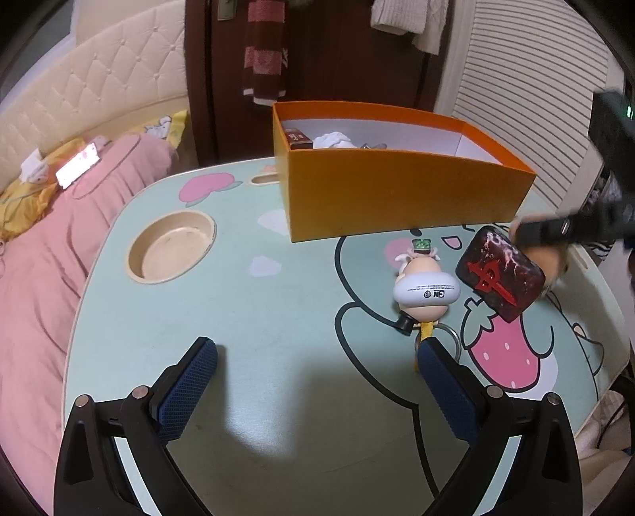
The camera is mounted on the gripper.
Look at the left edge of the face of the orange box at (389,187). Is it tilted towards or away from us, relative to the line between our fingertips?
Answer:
towards us
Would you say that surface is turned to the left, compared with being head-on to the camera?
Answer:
no
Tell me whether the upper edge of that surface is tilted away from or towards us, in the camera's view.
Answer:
towards us
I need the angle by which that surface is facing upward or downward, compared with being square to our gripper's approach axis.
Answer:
37 degrees downward
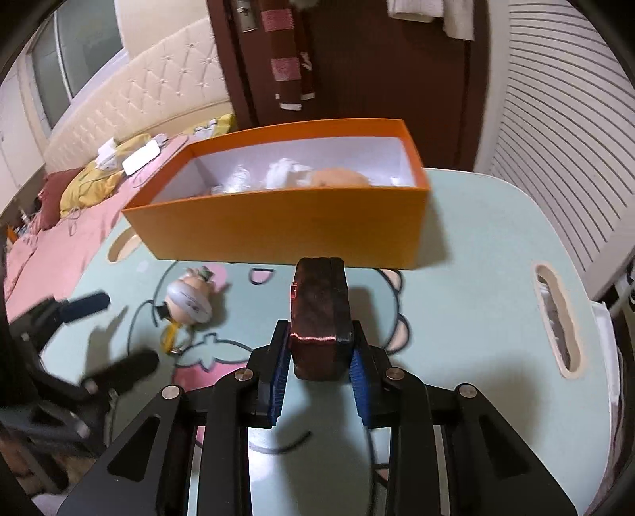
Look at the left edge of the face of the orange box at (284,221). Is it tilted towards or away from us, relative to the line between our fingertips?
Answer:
away from us
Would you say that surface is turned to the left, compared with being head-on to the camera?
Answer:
yes
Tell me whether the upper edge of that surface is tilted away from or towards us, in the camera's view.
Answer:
towards us
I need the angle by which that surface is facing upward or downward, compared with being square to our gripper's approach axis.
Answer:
40 degrees downward
